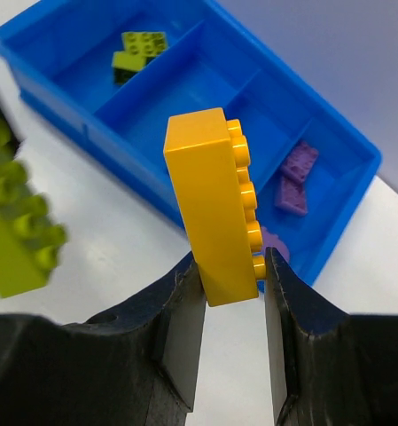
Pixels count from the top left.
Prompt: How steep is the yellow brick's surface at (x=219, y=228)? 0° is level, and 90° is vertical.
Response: 49°.

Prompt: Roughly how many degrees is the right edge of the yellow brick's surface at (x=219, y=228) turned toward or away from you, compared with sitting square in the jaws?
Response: Away by 7°.

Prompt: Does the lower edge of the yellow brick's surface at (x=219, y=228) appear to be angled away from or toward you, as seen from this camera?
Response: Away.

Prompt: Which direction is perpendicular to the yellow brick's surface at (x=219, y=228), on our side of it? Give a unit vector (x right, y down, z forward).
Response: x=-0.01, y=0.56, z=-0.83

